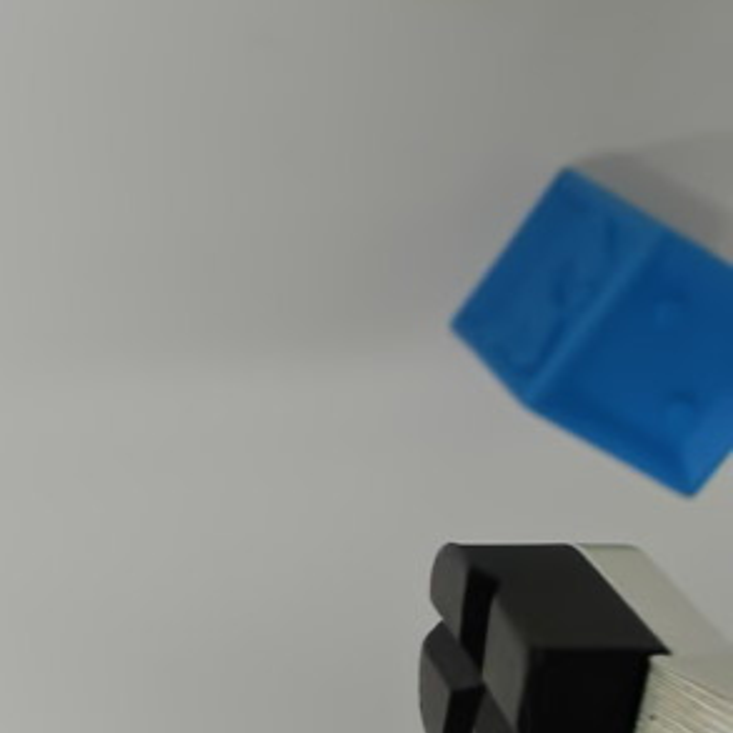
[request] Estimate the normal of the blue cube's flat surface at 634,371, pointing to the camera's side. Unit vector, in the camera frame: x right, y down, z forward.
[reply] (0.29, 0.37, -0.88)
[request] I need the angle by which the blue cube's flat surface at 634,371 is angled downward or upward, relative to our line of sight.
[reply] Downward by 24°.
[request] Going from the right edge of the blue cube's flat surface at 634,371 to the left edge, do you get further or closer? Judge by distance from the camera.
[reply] Closer.
